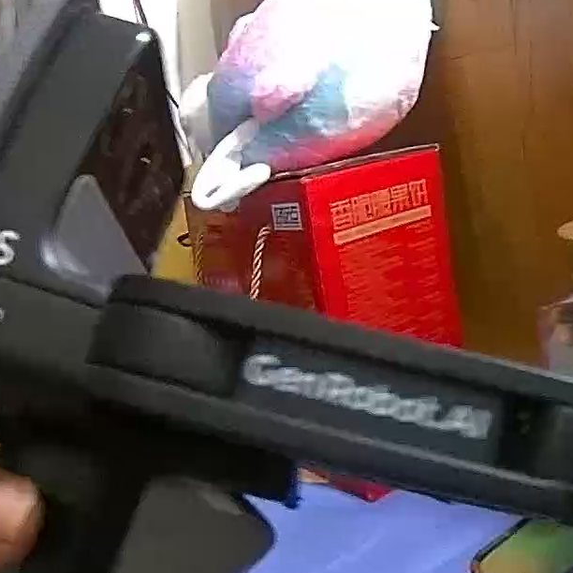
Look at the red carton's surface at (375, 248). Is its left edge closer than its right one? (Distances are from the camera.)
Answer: yes
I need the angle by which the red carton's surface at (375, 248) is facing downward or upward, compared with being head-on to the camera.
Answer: down by 1°
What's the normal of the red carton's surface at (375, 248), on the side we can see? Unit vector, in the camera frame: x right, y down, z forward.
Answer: (0.45, 0.04, -0.89)
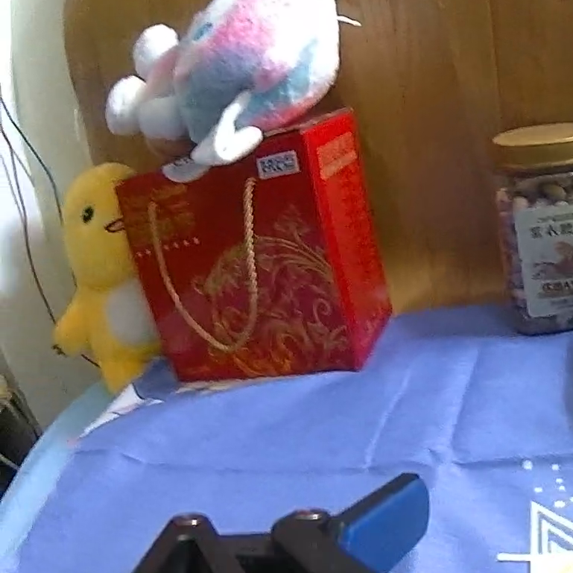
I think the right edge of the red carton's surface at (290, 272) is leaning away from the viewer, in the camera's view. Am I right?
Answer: no
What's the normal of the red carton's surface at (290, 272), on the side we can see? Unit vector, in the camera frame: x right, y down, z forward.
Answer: (-0.40, 0.41, -0.82)
